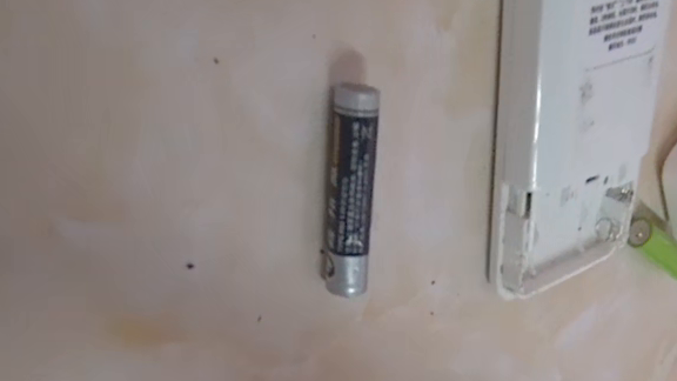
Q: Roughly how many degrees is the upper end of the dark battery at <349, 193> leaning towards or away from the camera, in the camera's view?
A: towards by 15 degrees
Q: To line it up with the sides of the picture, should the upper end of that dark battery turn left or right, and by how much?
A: turn it left by 4 degrees
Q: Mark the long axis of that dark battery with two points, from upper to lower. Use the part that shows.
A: <356, 84> and <343, 296>
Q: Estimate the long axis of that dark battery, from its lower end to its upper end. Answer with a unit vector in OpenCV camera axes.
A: (0.08, -0.96, -0.26)
